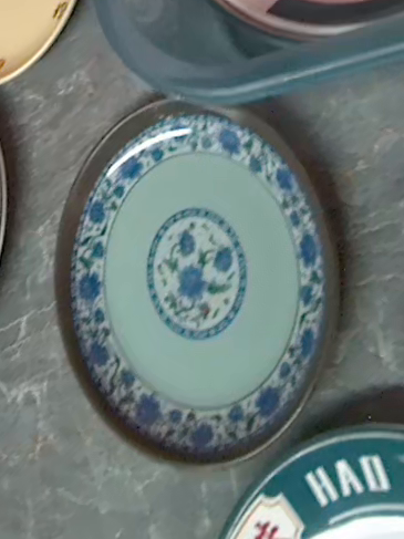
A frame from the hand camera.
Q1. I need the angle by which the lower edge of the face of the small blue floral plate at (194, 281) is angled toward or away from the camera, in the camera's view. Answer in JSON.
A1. {"direction": "toward", "degrees": 7}

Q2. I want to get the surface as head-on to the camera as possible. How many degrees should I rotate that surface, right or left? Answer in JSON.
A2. {"turn": "right", "degrees": 29}

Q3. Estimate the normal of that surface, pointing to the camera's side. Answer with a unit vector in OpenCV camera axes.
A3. x=-0.47, y=-0.12, z=-0.87

